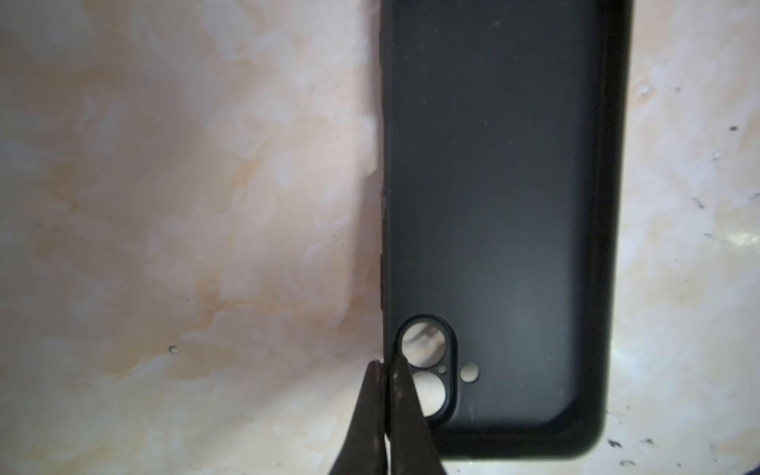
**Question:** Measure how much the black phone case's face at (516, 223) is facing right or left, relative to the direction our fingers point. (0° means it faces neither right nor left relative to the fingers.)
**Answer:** 3 degrees right

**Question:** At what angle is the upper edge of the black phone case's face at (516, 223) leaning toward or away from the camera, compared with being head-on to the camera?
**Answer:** 11 degrees toward

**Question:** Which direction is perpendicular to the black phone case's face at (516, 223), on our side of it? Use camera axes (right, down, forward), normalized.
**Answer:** [0.05, 0.21, -0.98]

